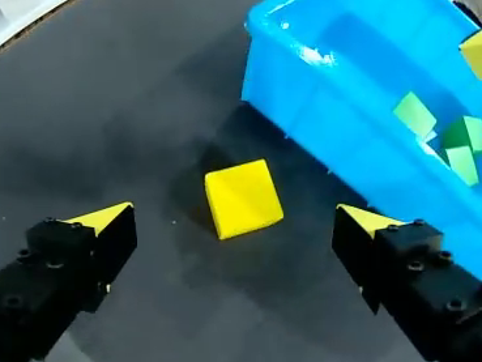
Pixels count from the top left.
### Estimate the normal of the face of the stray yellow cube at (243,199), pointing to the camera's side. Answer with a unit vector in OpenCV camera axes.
x=0.13, y=-0.26, z=-0.96

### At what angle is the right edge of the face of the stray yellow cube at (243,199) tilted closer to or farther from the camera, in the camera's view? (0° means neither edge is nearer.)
farther from the camera by 8°

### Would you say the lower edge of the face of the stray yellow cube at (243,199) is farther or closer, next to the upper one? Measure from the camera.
closer

